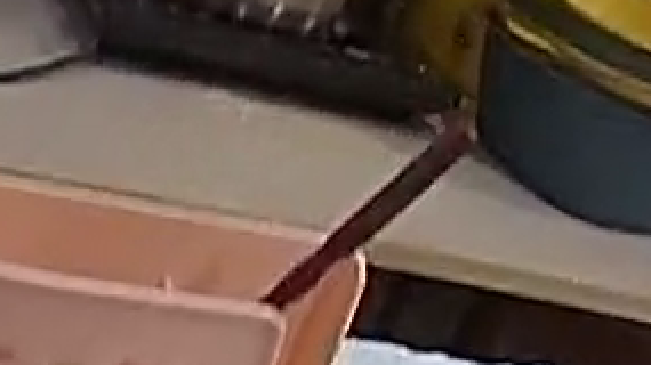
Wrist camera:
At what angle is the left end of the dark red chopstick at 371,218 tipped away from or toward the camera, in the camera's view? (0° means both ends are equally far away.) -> Away by 9°.
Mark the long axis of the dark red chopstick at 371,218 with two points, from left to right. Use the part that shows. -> 268,307 and 472,127
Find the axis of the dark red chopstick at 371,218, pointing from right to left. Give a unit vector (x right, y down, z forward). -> (-0.74, 0.65, 0.16)
